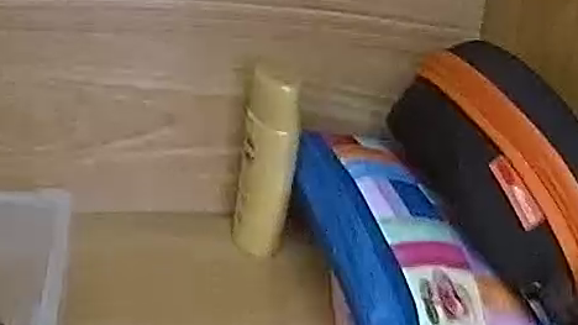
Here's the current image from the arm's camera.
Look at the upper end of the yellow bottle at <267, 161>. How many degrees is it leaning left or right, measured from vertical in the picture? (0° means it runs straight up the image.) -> right by 7 deg
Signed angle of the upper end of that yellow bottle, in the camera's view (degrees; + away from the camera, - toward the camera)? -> -25
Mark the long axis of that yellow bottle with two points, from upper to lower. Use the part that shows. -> <277, 67> and <252, 255>
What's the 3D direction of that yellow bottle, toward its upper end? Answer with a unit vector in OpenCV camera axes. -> (0.15, -0.90, -0.41)
